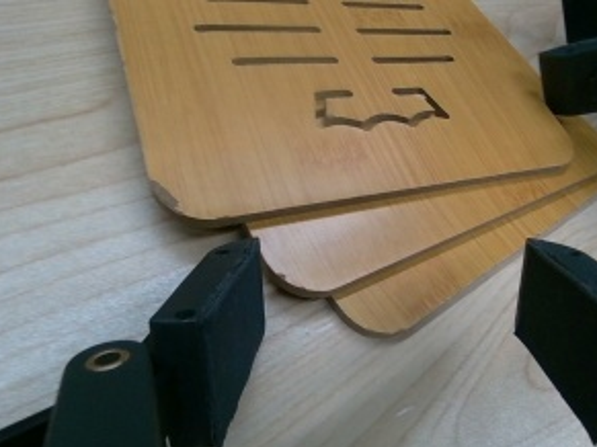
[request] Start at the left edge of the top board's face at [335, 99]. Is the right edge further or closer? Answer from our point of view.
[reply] further
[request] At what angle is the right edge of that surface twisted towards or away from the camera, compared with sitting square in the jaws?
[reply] away by 15°
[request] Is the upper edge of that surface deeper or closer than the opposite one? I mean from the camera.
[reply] deeper
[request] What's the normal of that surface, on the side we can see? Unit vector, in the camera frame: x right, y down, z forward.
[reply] [0.17, -0.54, -0.82]
